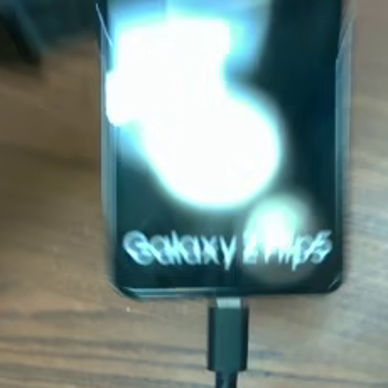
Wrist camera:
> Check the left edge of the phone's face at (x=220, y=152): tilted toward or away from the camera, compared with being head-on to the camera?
toward
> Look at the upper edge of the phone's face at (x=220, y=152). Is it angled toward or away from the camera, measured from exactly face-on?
away
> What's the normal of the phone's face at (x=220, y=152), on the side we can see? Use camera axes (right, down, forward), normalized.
x=0.14, y=-0.15, z=-0.98
